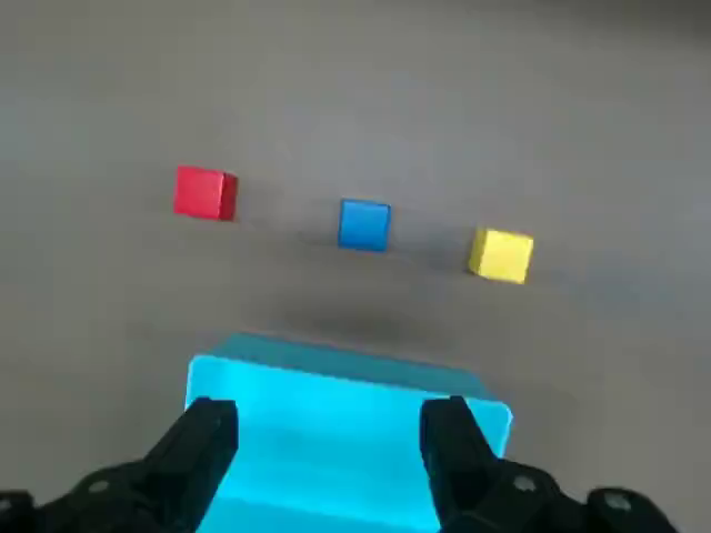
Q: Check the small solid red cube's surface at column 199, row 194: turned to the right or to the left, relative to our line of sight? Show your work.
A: Normal (right, down, forward): (-0.12, 0.22, -0.97)
Result: to the left
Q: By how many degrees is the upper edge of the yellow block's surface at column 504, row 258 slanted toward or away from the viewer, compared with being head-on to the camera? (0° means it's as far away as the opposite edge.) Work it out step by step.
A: Normal (right, down, forward): (-0.04, 0.06, -1.00)
Result: 2 degrees toward the viewer
